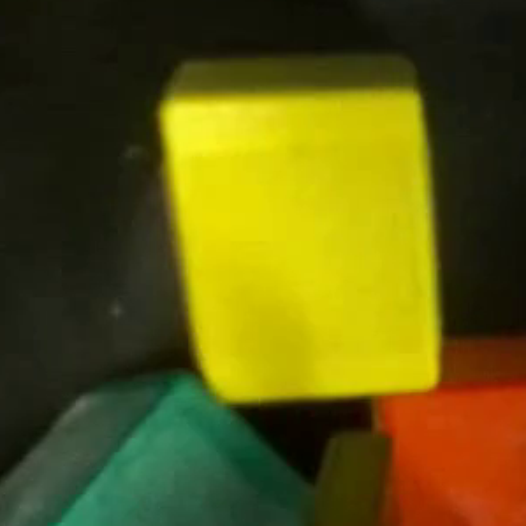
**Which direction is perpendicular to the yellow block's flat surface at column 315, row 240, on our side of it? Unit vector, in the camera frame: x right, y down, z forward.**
[-0.05, 0.40, -0.92]

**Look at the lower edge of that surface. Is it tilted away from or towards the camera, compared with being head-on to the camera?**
Away from the camera

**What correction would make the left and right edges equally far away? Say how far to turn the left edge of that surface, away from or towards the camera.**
Turn it 1 degree towards the camera

